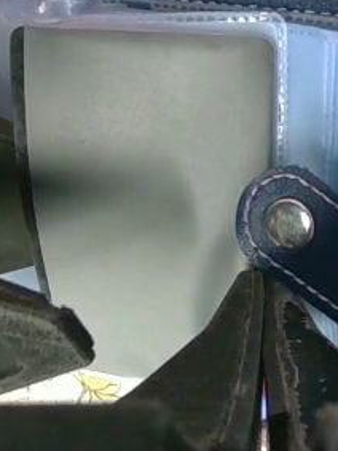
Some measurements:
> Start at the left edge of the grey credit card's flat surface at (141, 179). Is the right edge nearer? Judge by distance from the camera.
Yes
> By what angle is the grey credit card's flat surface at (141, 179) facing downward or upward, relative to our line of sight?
23° downward
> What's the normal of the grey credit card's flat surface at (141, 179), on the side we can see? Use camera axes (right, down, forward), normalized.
(-0.36, 0.41, -0.84)
